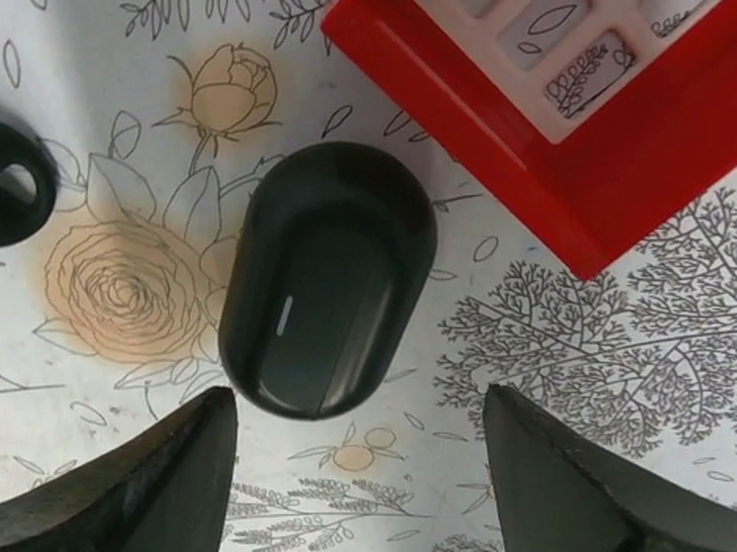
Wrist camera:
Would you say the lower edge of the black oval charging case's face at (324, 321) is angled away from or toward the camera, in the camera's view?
away
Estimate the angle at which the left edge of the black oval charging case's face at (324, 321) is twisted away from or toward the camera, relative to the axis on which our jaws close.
3 degrees away
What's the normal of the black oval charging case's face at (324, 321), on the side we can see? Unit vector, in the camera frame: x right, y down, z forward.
x=-0.05, y=0.46, z=-0.89
